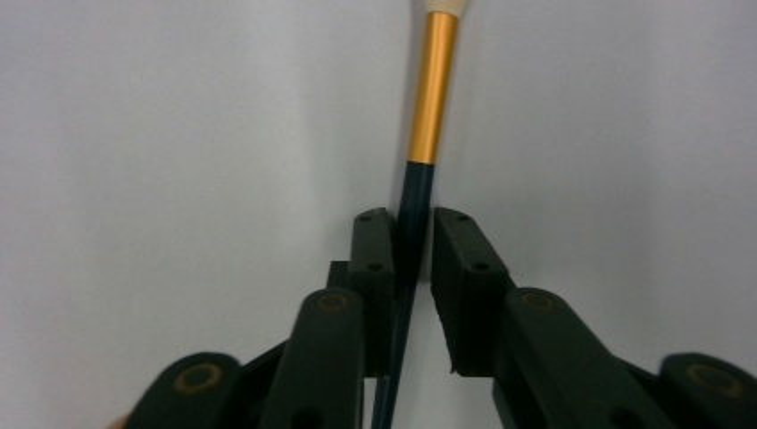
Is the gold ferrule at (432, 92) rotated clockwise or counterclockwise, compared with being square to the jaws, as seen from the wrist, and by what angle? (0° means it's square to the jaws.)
CW by 9°
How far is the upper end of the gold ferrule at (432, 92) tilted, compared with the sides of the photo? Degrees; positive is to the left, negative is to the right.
-10
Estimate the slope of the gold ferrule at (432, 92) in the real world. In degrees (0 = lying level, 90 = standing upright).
1°
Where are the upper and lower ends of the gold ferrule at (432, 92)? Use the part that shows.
(445, 13) and (420, 162)
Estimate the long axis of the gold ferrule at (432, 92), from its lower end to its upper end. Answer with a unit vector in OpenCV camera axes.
x=0.15, y=-0.97, z=-0.19
